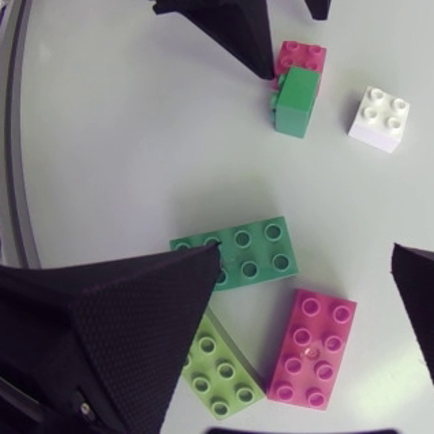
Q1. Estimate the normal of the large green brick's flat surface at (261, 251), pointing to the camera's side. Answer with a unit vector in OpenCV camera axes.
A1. [-0.16, -0.26, -0.95]

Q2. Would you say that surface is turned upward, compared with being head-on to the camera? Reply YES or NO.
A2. YES

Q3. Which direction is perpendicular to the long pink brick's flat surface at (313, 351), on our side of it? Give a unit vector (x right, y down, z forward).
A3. [-0.17, -0.20, -0.97]

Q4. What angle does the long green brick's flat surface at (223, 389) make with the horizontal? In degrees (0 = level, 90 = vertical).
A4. 4°

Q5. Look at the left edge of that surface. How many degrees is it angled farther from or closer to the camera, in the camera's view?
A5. farther by 6°

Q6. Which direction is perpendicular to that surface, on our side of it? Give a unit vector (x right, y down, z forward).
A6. [-0.11, -0.24, -0.96]

